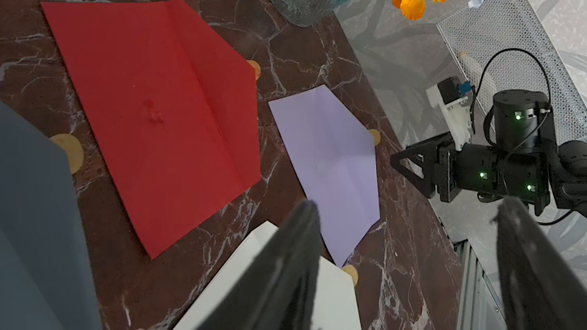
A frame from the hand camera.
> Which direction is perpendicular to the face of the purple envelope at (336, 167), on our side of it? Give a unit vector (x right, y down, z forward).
x=0.70, y=-0.32, z=-0.64
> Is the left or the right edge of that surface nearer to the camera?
the left edge
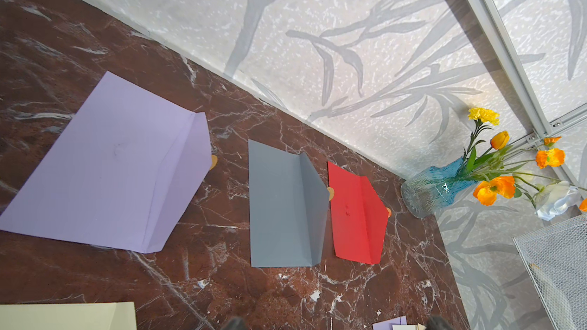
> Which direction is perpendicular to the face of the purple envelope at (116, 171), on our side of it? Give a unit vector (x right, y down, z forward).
x=0.52, y=-0.52, z=-0.68
